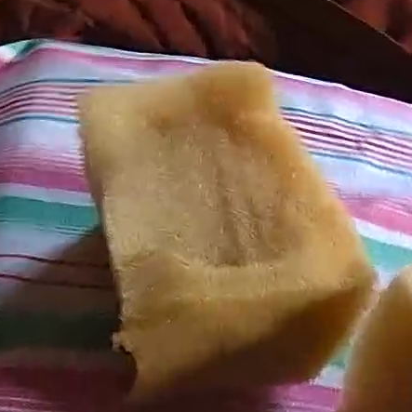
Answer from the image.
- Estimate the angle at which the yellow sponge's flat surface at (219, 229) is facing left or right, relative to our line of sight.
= 4° right
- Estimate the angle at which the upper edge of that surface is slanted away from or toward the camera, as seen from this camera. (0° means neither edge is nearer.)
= 39° away
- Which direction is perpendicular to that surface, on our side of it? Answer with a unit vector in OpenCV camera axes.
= x=0.04, y=-0.66, z=-0.75
